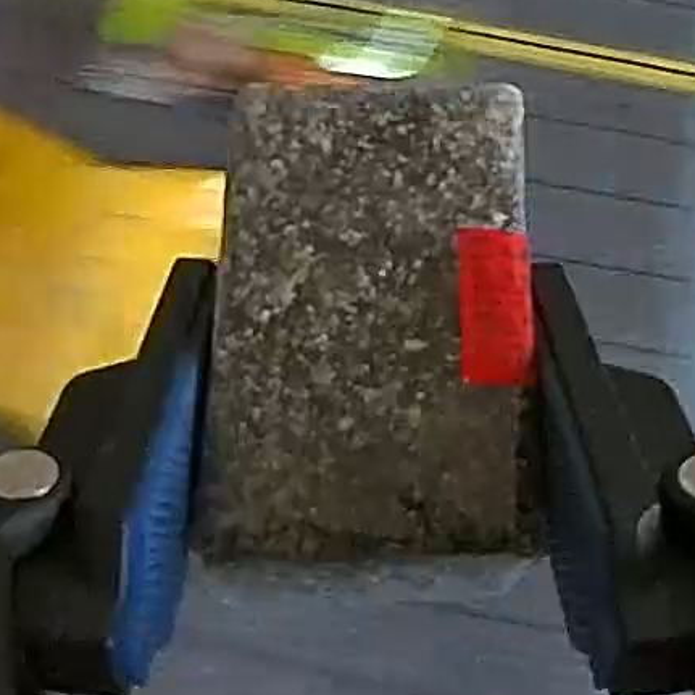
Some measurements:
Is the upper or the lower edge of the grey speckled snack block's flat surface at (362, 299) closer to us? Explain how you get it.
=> Normal (right, down, forward): x=-0.02, y=-0.34, z=-0.94
Result: The lower edge.
